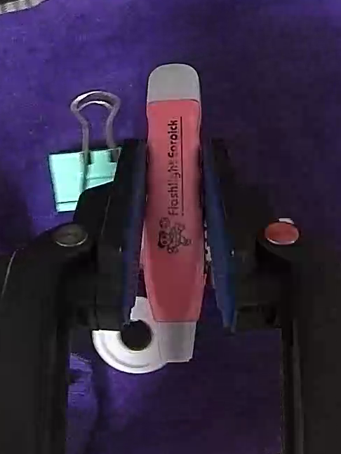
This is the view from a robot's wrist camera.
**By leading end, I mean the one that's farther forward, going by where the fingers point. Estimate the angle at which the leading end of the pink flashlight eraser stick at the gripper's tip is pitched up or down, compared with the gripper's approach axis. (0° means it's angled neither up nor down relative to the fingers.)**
up by 48°

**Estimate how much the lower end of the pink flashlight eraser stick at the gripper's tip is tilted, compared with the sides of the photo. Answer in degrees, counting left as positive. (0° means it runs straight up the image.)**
-1

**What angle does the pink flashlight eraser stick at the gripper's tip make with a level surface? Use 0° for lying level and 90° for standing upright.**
11°

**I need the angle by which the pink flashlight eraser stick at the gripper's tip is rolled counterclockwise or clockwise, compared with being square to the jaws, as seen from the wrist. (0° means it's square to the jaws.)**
counterclockwise by 1°

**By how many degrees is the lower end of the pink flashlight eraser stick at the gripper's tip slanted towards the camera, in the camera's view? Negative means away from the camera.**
3

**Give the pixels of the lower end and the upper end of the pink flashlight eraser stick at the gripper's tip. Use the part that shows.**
<177, 361> and <171, 64>

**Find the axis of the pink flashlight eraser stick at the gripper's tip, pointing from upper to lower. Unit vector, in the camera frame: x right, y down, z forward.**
x=0.02, y=1.00, z=-0.02

